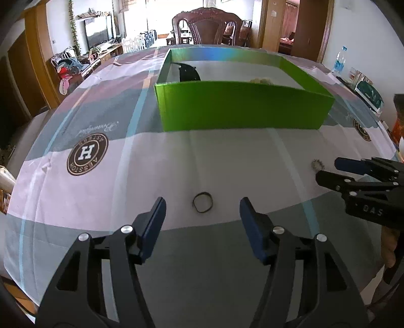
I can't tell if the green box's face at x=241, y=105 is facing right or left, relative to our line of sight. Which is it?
Right.
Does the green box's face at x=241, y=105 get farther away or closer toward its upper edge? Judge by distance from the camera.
Closer.
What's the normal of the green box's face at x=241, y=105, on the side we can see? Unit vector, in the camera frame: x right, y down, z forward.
x=0.09, y=0.83, z=-0.56
